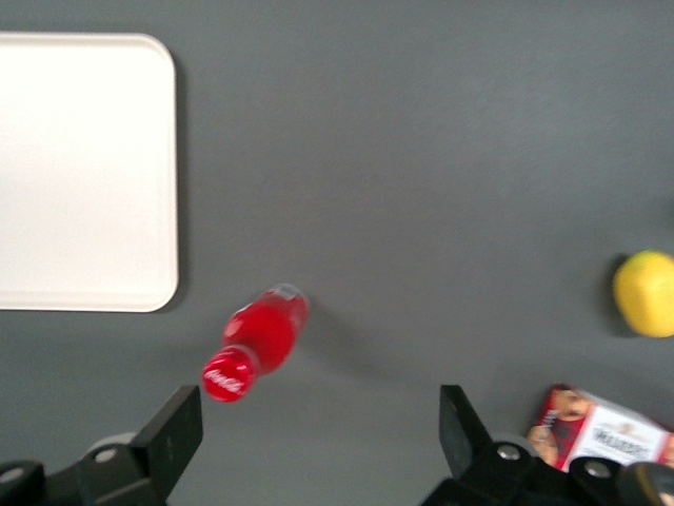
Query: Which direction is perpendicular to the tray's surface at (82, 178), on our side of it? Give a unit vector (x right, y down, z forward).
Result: x=-0.01, y=0.11, z=-0.99
